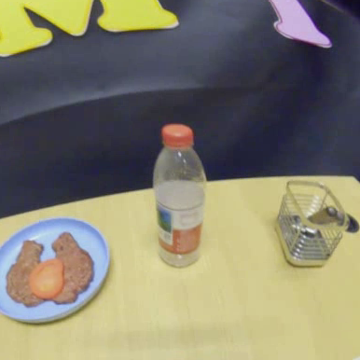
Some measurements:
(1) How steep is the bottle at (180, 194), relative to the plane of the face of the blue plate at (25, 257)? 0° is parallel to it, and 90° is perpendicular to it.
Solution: 81°
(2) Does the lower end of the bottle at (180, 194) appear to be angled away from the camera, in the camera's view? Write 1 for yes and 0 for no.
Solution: 1
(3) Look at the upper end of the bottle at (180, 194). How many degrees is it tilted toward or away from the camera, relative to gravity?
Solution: 6° away from the camera
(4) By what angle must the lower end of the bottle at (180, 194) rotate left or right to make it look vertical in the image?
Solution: turn it 2° left
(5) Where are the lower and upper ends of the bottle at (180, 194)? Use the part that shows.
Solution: (179, 266) and (174, 124)
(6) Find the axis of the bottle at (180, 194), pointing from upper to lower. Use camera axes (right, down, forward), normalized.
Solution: (0.01, 0.89, 0.46)
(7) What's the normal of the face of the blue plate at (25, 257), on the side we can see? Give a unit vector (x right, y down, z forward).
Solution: (-0.02, -0.81, -0.59)
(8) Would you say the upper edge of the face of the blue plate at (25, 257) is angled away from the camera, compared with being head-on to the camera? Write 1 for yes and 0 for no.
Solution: 1
